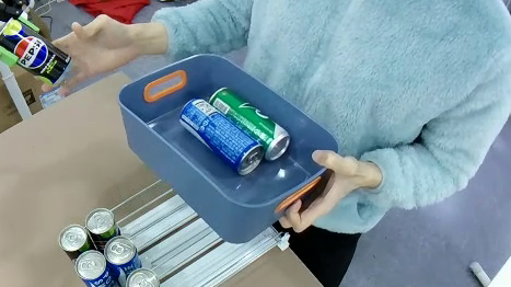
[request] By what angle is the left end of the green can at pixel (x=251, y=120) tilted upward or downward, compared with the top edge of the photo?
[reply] Upward by 39°.
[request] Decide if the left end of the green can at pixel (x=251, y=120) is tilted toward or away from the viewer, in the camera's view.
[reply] Away from the viewer.
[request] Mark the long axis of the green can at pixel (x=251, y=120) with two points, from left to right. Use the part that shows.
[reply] (x=215, y=92) and (x=287, y=149)
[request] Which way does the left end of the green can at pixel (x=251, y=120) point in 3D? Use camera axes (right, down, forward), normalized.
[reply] x=-0.70, y=-0.59, z=0.40
